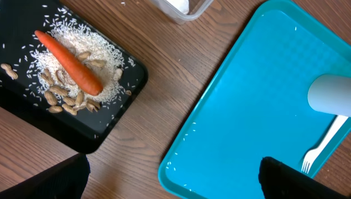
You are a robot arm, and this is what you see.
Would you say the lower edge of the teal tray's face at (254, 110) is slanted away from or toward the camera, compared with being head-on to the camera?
away
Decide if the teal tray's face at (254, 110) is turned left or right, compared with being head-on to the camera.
right
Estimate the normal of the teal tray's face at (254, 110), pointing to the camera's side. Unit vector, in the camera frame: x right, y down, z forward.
[0.08, 0.20, -0.98]
